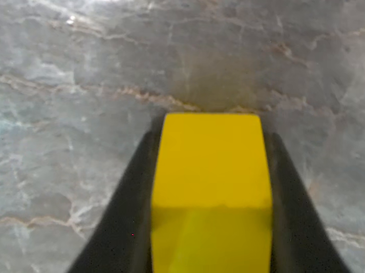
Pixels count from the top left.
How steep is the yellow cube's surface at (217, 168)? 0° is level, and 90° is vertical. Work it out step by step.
Normal (right, down, forward): x=0.01, y=-0.64, z=-0.77
Up: x=-0.06, y=0.69, z=-0.72
Result: 84°

